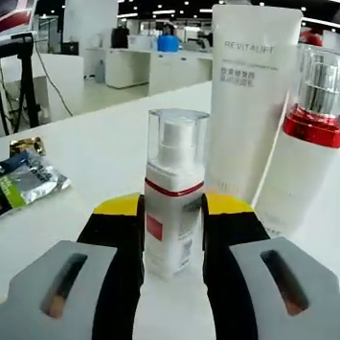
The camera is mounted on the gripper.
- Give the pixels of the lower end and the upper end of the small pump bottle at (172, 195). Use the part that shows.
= (163, 278) and (181, 109)
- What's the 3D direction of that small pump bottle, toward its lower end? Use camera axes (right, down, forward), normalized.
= [-0.08, 0.91, 0.41]
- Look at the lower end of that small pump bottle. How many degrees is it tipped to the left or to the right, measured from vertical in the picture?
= left by 6 deg
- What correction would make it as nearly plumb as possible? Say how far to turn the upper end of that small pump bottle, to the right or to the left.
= turn it left by 1 deg
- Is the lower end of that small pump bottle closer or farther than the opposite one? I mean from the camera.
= farther
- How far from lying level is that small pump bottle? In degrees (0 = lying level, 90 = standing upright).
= 78 deg
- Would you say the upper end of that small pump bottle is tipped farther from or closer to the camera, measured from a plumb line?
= farther
